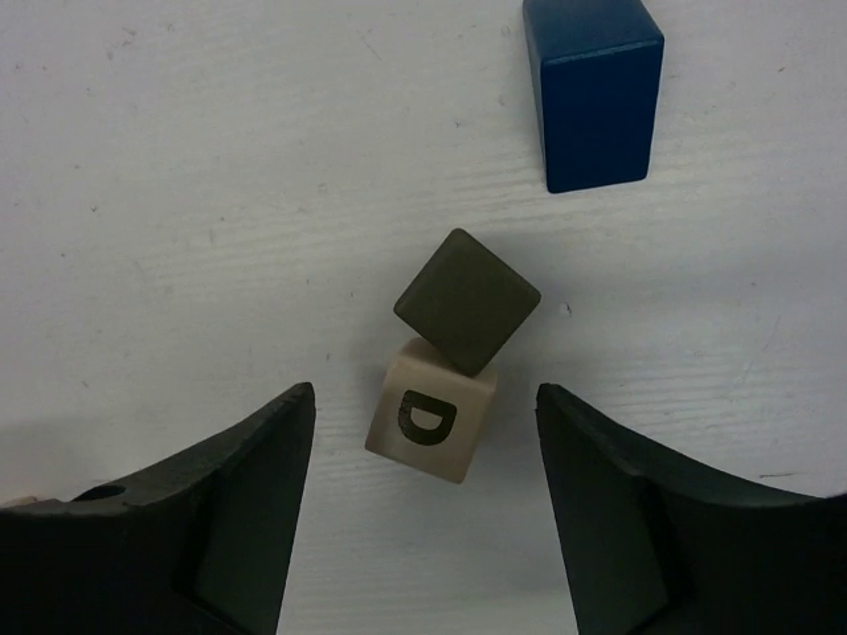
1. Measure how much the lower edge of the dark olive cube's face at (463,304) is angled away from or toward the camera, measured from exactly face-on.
5° away
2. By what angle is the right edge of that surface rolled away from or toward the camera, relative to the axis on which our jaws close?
7° toward
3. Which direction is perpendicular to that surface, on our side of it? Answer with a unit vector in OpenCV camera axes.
x=-0.15, y=0.12, z=-0.98
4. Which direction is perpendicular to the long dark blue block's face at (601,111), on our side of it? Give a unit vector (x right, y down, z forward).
x=0.01, y=0.77, z=-0.63
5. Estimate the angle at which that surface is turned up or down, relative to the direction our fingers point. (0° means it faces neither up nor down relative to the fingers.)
1° down
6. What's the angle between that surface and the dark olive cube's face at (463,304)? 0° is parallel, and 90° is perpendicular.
45°
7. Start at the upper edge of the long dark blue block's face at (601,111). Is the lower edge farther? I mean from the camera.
yes
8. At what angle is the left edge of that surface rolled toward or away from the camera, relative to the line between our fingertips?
1° toward
